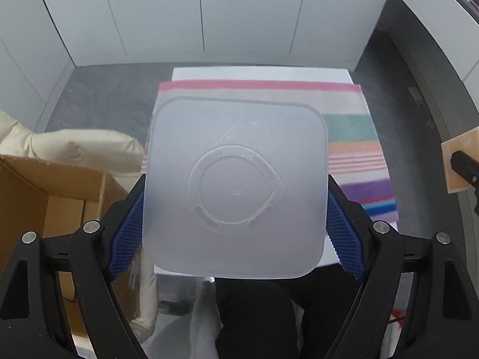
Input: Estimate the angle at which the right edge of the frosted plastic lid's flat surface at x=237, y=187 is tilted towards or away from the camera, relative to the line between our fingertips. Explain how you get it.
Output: Normal (right, down, forward): x=0.01, y=0.01, z=-1.00
Line between the fingertips: x=1.00, y=0.00, z=0.03
Result: Towards by 1 deg.
